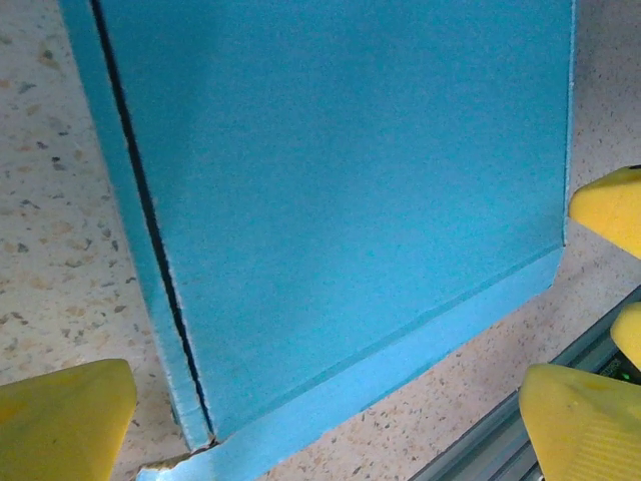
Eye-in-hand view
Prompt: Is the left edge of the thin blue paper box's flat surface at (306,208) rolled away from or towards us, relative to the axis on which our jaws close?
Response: Towards

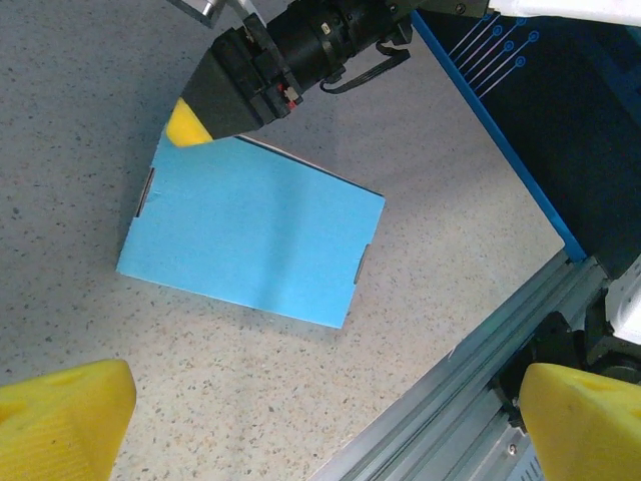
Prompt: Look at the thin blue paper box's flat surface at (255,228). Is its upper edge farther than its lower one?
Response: No

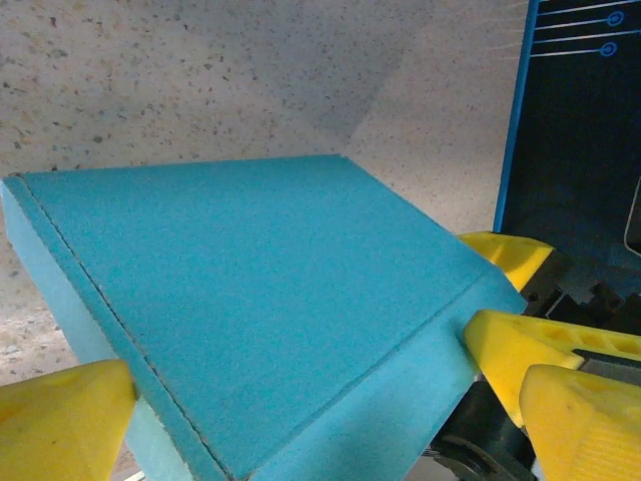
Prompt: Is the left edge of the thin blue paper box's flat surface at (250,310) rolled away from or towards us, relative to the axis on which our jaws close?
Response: Towards

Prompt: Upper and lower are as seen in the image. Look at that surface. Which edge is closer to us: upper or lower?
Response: Lower

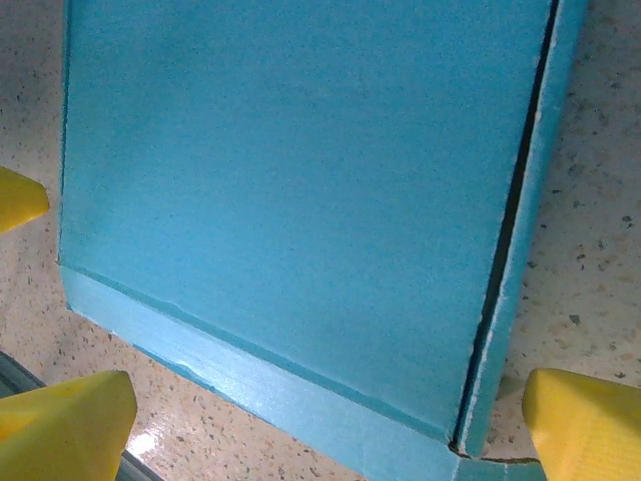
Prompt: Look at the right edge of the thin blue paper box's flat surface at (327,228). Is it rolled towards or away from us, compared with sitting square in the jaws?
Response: Towards

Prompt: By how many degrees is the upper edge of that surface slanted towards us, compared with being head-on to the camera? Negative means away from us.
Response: 2

